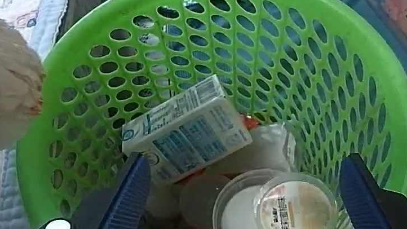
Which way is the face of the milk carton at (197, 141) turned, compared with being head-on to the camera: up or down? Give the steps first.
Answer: Normal (right, down, forward): x=0.16, y=0.58, z=-0.80
Result: down
